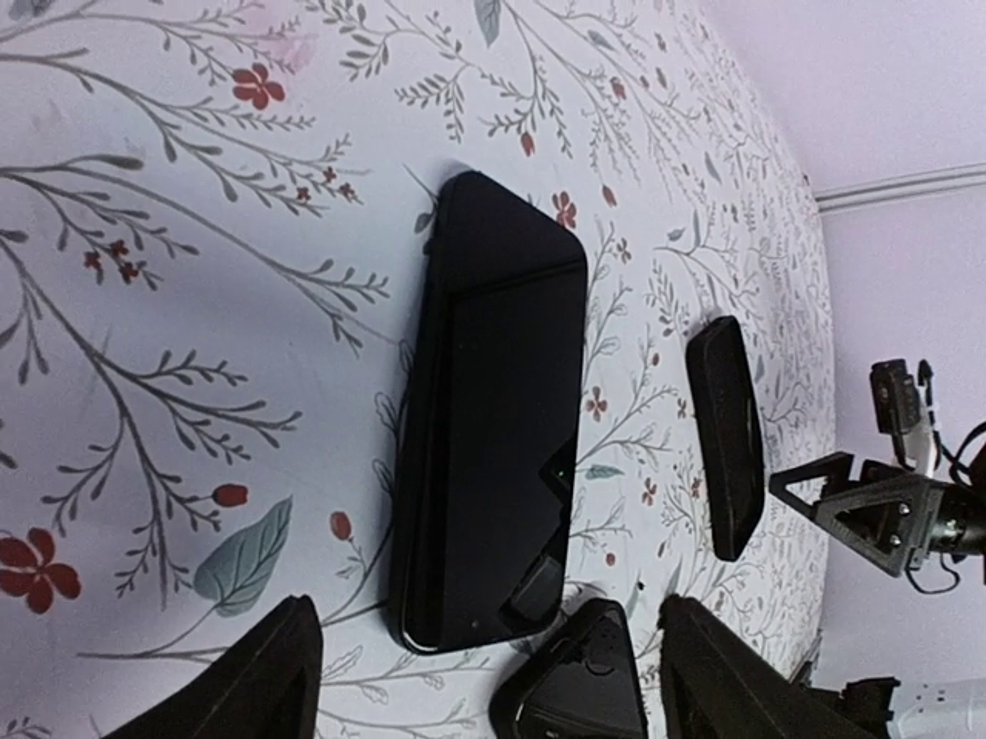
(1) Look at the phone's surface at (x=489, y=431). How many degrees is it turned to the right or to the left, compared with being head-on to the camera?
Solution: 44° to the right
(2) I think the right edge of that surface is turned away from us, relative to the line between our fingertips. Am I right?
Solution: yes
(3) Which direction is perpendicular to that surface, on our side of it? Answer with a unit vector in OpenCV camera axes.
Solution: [0.70, -0.08, -0.71]
